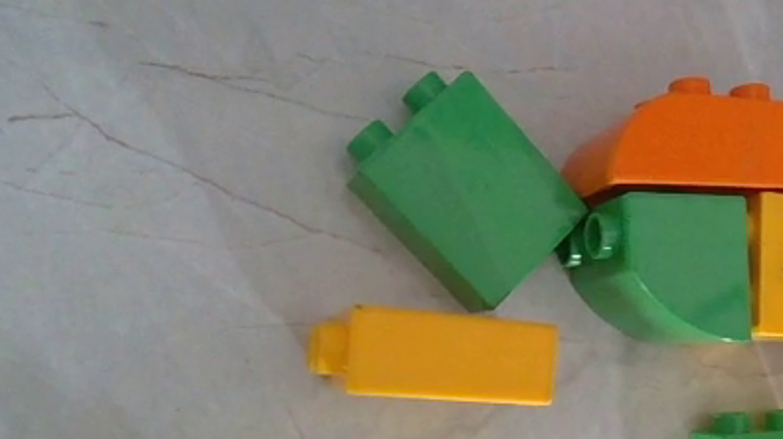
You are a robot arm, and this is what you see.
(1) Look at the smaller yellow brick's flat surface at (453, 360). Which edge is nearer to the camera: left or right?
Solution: The left edge.
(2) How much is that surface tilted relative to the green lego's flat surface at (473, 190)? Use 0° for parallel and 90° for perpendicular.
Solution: 1 degree.
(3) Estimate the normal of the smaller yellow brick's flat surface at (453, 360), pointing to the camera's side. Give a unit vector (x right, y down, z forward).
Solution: x=0.18, y=-0.16, z=-0.97
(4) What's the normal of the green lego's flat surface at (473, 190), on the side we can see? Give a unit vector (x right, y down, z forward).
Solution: x=0.16, y=-0.17, z=-0.97
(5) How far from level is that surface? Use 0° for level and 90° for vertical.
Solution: 1 degree.
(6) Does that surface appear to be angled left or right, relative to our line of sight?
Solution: Right.
